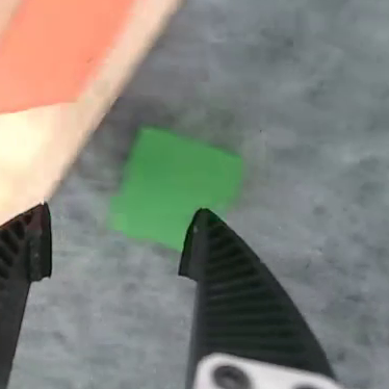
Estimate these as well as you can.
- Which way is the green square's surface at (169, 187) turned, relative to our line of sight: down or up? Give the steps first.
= Normal (right, down, forward): (0.18, 0.24, -0.95)
Result: Down
